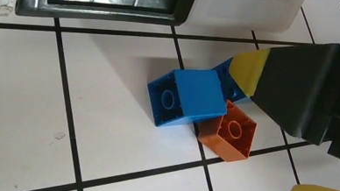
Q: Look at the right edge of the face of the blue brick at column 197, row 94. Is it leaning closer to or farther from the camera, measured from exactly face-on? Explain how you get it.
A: Normal (right, down, forward): x=0.60, y=-0.27, z=-0.75
Result: Farther
